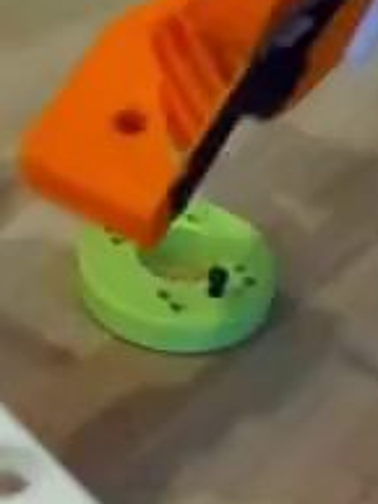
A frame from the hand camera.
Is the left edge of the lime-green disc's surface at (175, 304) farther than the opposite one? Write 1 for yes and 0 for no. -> 0
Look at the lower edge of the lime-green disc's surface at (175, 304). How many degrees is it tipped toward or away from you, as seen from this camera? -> 45 degrees toward
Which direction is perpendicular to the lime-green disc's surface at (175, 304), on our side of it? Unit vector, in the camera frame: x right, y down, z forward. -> (0.11, -0.74, -0.66)
